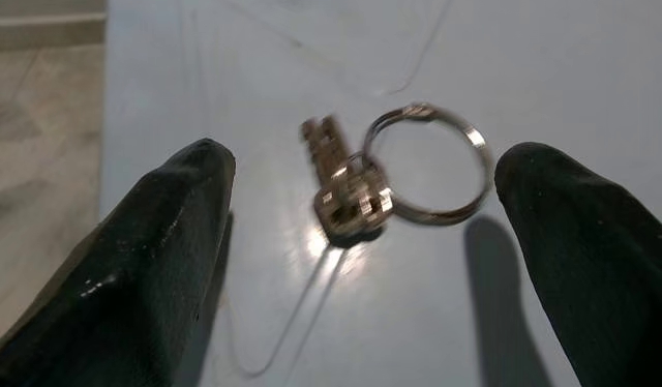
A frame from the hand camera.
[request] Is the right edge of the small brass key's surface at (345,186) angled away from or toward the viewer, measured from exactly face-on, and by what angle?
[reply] 4° away
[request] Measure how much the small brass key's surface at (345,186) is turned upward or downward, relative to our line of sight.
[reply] 28° up
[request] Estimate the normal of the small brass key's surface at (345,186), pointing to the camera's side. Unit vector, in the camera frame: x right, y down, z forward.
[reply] x=0.03, y=-0.45, z=-0.89
